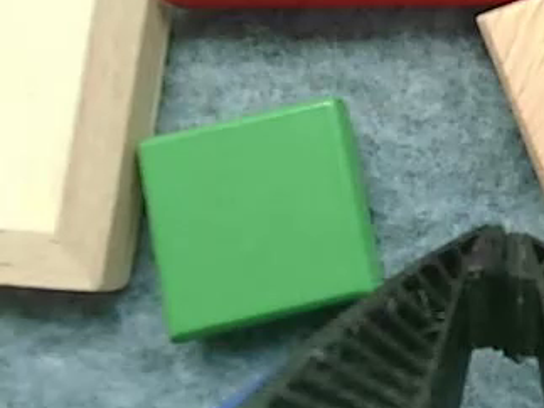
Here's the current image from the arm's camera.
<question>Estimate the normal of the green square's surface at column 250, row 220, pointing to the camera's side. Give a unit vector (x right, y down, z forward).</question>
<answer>(-0.35, -0.05, -0.94)</answer>
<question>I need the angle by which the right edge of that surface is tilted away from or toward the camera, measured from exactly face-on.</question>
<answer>toward by 22°</answer>
